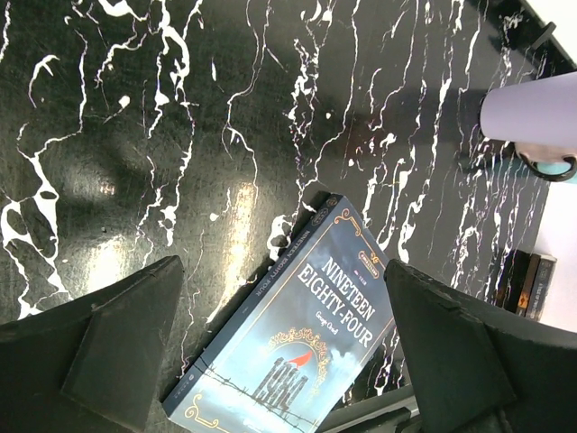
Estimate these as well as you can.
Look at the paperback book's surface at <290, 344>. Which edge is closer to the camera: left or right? Left
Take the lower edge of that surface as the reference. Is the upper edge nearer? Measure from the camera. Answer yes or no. Yes
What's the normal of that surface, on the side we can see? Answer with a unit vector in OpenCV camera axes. x=0.56, y=0.16, z=-0.81
